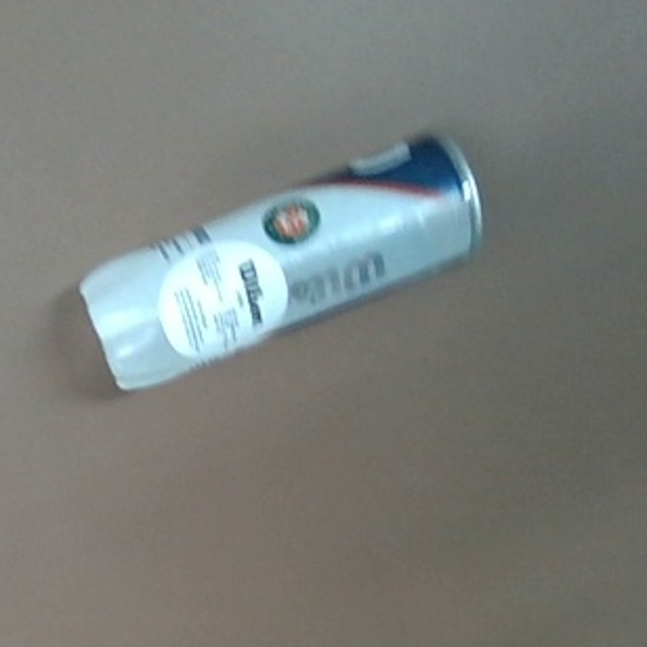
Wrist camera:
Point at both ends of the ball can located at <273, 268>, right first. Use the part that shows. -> <475, 182> and <96, 344>
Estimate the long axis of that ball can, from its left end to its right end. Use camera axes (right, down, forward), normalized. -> (0.90, -0.36, 0.25)
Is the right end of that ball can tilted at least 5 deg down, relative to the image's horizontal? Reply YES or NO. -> NO
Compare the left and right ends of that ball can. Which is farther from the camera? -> right
